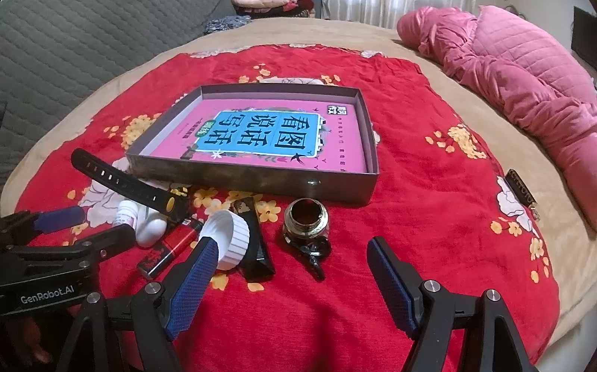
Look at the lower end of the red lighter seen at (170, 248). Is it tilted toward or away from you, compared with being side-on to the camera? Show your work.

Ends: lower (142, 276); upper (199, 219)
Axis, upper to lower (right, down, forward): x=-0.37, y=0.53, z=-0.76
Result: toward

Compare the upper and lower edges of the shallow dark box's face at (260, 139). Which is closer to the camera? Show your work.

Normal (right, down, forward): x=0.00, y=-0.70, z=-0.71
Result: lower

